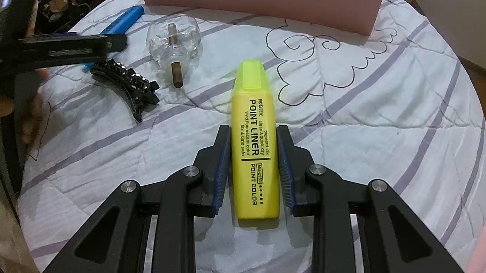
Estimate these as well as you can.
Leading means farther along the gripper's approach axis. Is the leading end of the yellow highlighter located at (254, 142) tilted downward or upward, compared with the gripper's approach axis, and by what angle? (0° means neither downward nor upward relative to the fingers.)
Upward by 37°.
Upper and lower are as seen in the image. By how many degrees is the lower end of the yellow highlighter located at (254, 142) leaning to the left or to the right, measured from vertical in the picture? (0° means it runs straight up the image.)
To the right by 3°.
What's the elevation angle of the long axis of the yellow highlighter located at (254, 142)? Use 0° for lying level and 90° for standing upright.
3°.
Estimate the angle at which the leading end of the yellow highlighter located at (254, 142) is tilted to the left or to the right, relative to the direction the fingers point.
To the left by 3°.
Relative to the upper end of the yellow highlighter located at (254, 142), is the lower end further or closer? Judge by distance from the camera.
Closer.
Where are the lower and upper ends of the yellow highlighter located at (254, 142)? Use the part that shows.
(258, 223) and (250, 59)
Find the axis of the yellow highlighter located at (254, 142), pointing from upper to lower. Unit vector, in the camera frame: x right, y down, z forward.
[0.02, 0.92, -0.39]
